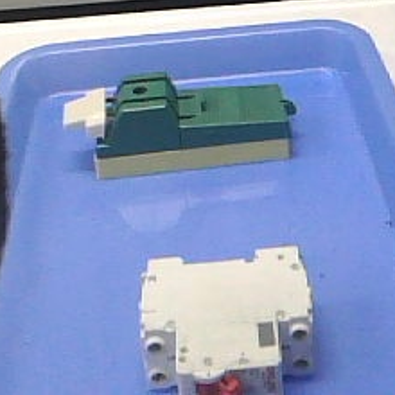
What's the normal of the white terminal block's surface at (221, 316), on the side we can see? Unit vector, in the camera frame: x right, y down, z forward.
x=-0.08, y=-0.75, z=-0.65
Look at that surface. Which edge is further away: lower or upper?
upper
